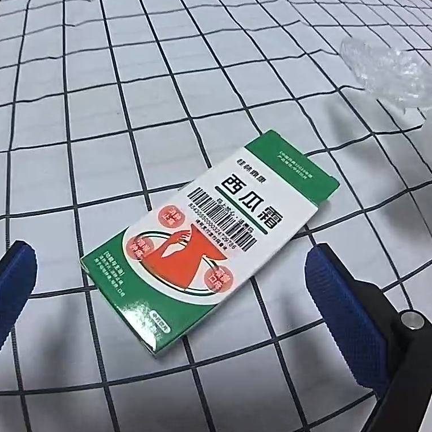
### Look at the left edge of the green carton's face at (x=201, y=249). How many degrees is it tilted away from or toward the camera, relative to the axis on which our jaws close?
0 degrees

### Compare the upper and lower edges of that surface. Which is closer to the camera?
lower

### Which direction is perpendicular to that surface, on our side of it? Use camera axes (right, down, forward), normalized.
[0.11, -0.48, -0.87]

